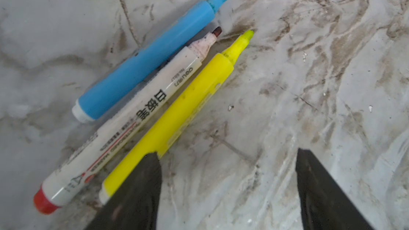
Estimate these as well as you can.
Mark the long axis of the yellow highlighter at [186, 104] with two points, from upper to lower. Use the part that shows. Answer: [253, 31] and [99, 199]
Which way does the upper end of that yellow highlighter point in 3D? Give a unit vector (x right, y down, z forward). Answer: (0.70, -0.71, 0.03)
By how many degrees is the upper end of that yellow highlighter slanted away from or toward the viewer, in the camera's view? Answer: 0 deg
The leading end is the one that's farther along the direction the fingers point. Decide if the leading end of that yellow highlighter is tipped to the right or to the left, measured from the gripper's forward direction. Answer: to the right
